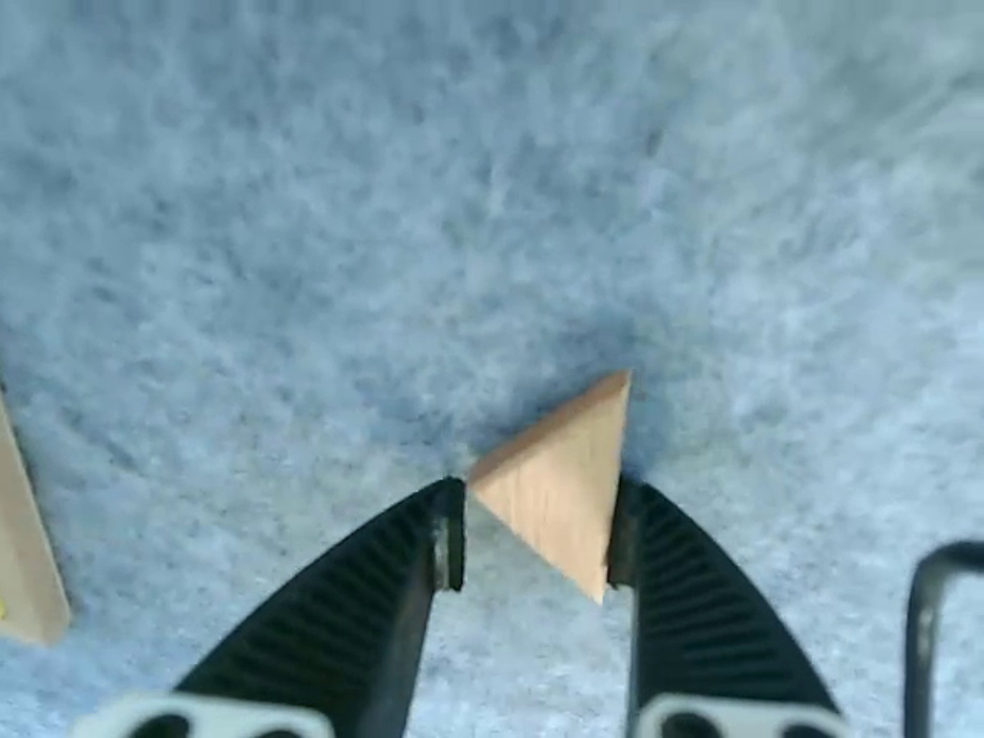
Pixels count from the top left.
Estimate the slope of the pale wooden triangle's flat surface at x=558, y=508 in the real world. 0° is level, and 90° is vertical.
10 deg.
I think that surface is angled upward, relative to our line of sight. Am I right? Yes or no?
No.
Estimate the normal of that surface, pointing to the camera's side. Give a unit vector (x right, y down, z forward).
[-0.01, 0.55, -0.84]
